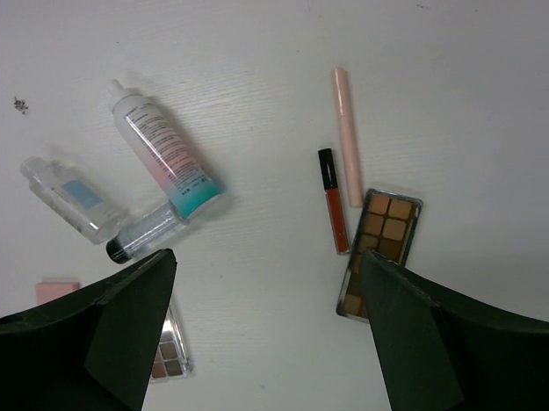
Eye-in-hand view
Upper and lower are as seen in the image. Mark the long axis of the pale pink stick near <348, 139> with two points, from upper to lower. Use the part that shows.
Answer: <338, 67> and <357, 207>
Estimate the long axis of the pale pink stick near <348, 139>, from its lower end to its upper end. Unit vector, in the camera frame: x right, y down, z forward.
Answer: x=-0.15, y=-0.99, z=-0.07
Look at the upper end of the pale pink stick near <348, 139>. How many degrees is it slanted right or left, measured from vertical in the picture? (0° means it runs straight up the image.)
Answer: 7 degrees left
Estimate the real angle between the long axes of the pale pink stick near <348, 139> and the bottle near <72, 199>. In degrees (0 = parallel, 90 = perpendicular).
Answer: 43 degrees
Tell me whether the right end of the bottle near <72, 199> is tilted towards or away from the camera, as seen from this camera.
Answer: towards
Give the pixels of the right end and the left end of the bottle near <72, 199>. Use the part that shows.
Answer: <113, 236> and <27, 159>
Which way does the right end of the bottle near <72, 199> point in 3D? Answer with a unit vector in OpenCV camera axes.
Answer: x=0.77, y=0.64, z=-0.07
